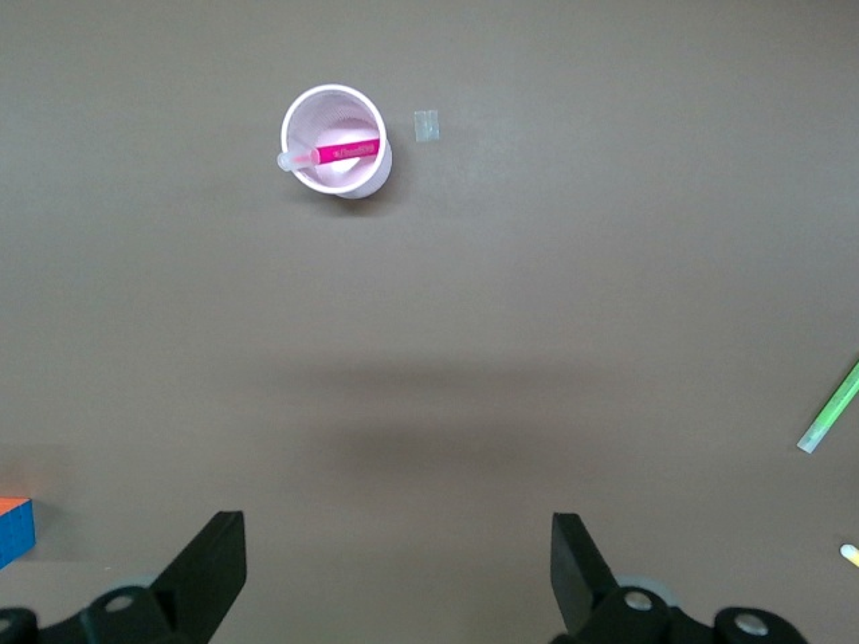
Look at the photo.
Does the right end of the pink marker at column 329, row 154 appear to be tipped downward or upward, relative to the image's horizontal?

Up.

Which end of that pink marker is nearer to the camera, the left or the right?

Left.

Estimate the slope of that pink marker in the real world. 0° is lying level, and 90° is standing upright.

48°.

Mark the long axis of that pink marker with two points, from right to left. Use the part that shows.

column 380, row 146 and column 277, row 163

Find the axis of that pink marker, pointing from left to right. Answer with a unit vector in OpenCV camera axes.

[0.64, -0.35, 0.69]

